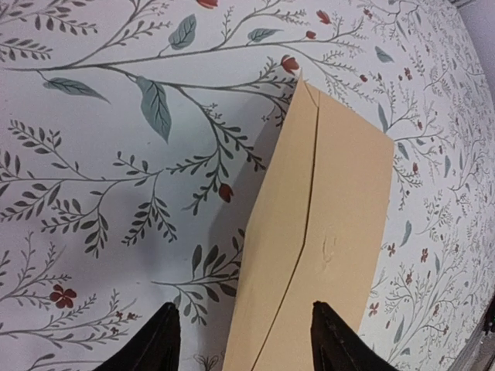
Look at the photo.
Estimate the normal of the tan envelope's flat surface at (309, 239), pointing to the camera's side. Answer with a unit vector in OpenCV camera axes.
(0.41, -0.06, -0.91)
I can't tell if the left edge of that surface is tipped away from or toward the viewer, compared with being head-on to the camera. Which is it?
Toward the viewer.
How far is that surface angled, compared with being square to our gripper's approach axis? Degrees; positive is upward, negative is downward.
30
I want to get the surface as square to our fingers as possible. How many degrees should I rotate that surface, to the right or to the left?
Turn it to the left by 27 degrees.
